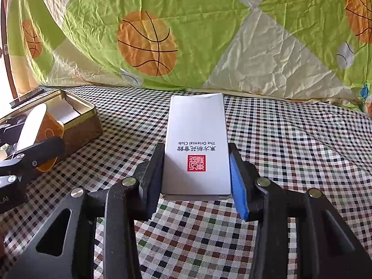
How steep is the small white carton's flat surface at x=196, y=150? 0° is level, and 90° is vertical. 27°
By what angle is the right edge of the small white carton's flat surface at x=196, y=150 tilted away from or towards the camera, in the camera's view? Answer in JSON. {"direction": "towards", "degrees": 3}
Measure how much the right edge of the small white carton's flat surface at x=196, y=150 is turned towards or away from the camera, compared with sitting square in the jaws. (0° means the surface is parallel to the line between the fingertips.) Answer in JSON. {"direction": "towards", "degrees": 4}
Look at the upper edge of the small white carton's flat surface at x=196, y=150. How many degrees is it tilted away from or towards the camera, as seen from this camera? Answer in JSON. {"direction": "away", "degrees": 21}
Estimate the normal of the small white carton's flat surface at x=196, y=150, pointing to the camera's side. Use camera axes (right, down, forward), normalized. x=-0.10, y=-0.42, z=-0.90
